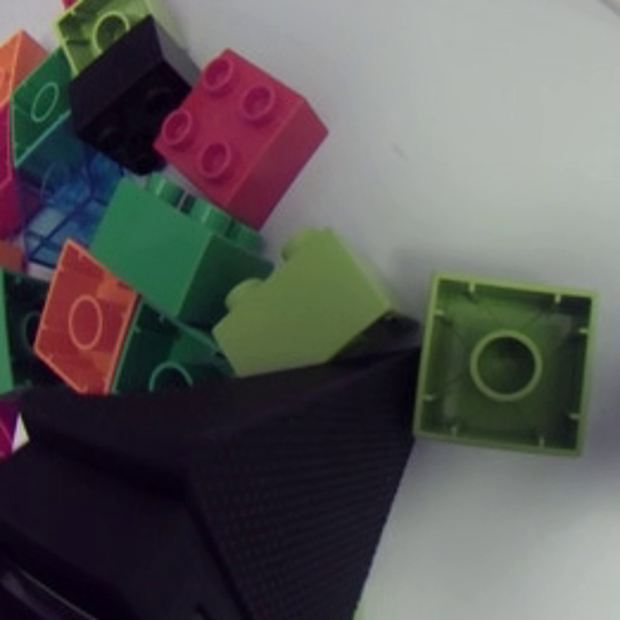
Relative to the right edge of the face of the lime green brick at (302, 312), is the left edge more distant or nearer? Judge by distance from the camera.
more distant
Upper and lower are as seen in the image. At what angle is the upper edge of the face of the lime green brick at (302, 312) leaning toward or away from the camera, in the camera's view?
away by 5°
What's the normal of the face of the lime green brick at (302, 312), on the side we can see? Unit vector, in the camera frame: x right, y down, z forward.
(-0.35, -0.09, -0.93)
